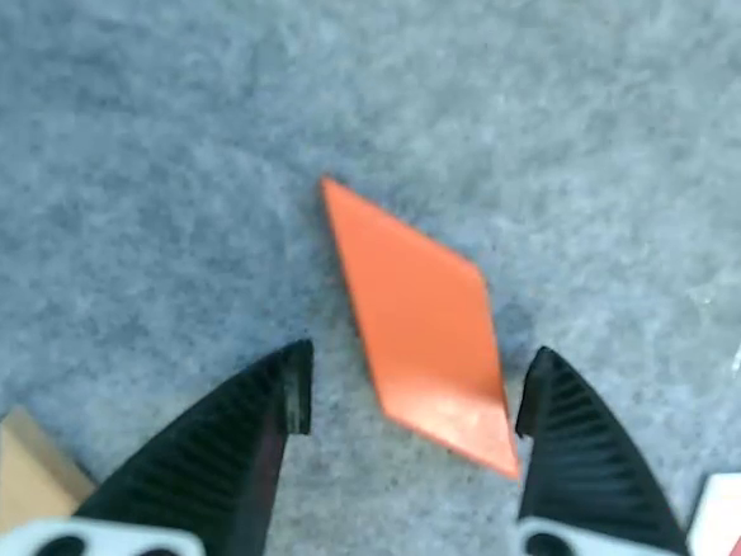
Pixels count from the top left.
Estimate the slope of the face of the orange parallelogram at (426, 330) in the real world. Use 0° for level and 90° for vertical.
1 degree
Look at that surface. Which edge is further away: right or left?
Right
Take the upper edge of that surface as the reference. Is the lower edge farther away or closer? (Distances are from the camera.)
Farther away
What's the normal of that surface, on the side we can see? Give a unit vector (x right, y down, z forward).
(0.17, 0.28, -0.94)
